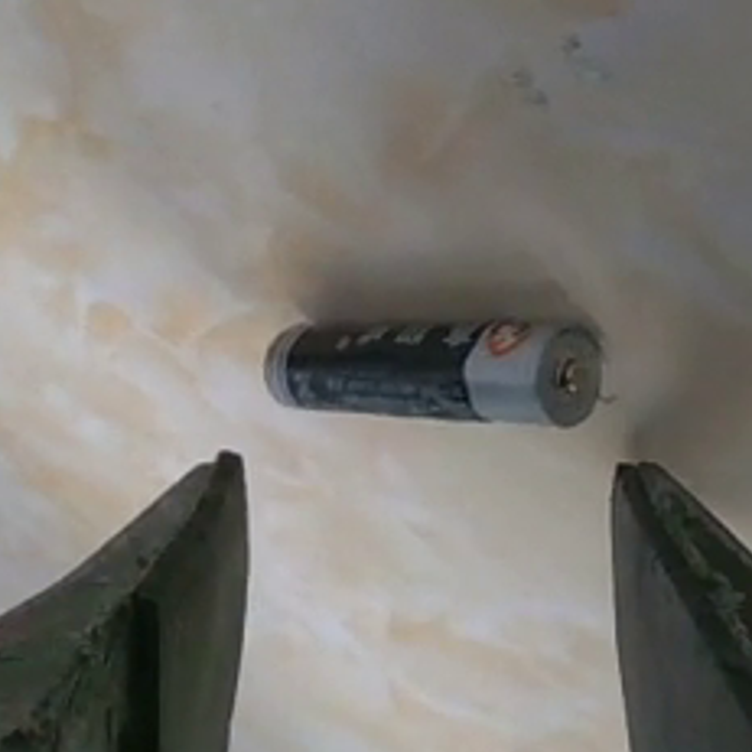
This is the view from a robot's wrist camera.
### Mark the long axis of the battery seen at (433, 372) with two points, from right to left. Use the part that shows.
(599, 380) and (265, 363)

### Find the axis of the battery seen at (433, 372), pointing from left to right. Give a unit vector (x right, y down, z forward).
[0.63, 0.04, -0.78]

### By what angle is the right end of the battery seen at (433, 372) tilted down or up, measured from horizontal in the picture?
Down by 3°

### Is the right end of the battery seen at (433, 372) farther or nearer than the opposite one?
Nearer

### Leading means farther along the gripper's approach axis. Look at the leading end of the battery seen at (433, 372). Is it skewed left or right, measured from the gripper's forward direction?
Left

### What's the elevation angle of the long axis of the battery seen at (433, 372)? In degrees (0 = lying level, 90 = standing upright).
2°

